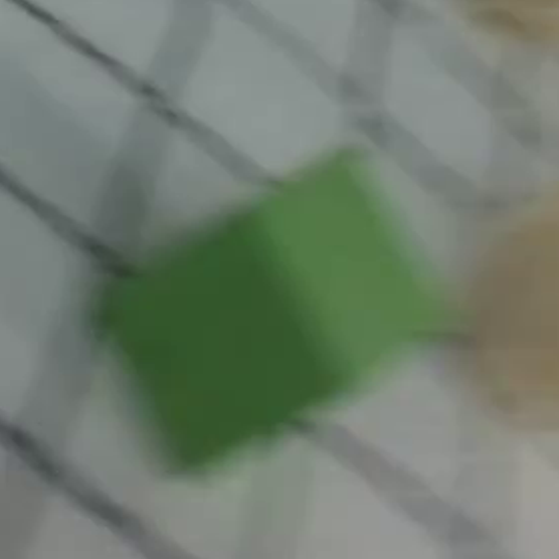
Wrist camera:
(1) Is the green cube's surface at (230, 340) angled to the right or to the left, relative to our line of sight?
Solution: To the left
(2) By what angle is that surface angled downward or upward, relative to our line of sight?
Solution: 20 degrees downward
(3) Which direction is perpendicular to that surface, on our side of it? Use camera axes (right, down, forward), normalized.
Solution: x=-0.44, y=0.28, z=-0.85
